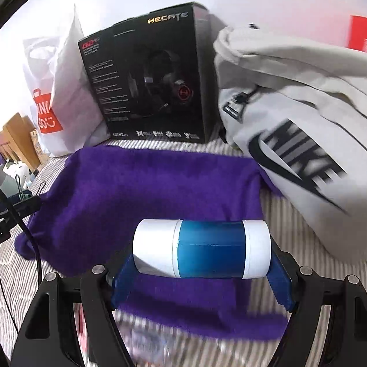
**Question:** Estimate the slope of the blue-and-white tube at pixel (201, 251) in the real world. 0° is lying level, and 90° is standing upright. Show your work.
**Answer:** Ends: right (271, 251); left (133, 244)
Axis, left to right (right, down, forward): [0.99, 0.03, -0.16]
Up: [-0.16, -0.60, -0.78]
Result: 3°

